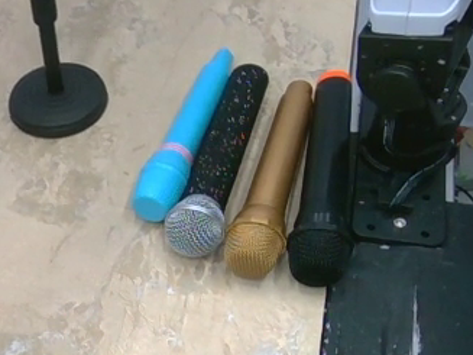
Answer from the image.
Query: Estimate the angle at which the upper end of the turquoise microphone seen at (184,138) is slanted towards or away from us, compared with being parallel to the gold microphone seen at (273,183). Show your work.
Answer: Ends: upper (225,49); lower (145,220)
Axis, lower to upper (right, down, forward): x=0.23, y=-0.66, z=0.72
Other ends: upper (304,81); lower (243,277)
Other axis, lower to upper: x=0.21, y=-0.65, z=0.73
Result: 1° towards us
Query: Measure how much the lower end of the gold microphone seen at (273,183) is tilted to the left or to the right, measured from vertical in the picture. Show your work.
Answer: Ends: lower (243,277); upper (304,81)
Result: 17° to the left
